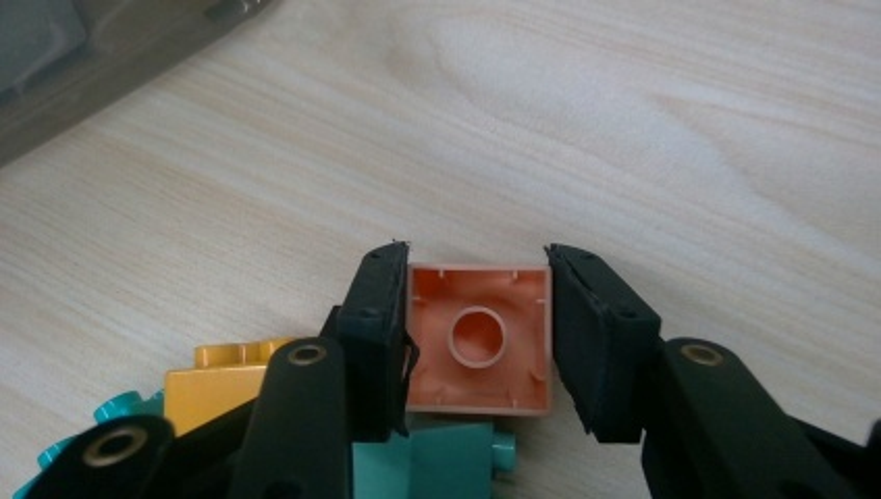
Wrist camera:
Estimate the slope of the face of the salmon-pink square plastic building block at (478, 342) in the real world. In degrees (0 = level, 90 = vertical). 2 degrees
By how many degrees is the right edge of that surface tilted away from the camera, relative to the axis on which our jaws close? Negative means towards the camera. -5
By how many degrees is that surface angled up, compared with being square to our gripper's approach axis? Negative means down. 29
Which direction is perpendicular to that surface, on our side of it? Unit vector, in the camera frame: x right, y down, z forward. (-0.08, -0.19, -0.98)
